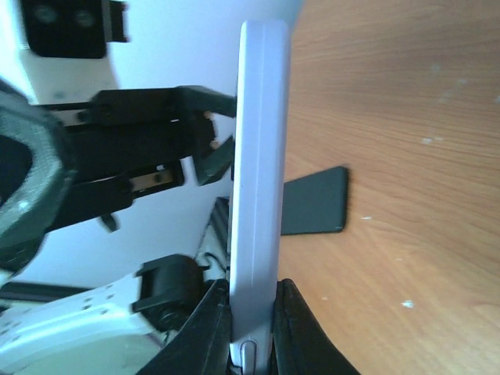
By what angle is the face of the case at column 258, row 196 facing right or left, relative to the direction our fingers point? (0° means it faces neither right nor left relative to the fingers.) Right by 1°
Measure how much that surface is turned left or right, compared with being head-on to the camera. Right by 1°
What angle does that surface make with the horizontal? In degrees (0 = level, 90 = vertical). 68°
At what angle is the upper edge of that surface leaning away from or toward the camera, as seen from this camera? Toward by 7°
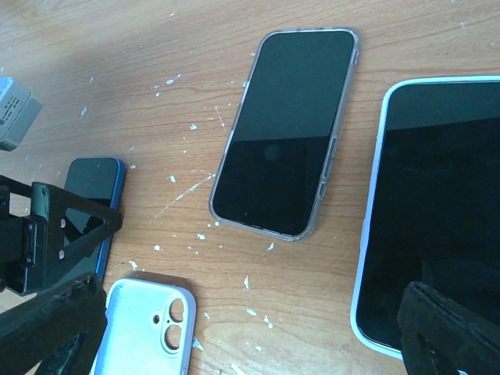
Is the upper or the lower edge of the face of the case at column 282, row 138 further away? Upper
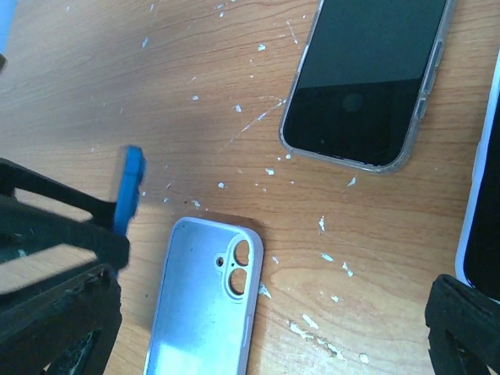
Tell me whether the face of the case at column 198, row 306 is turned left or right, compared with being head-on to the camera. Left
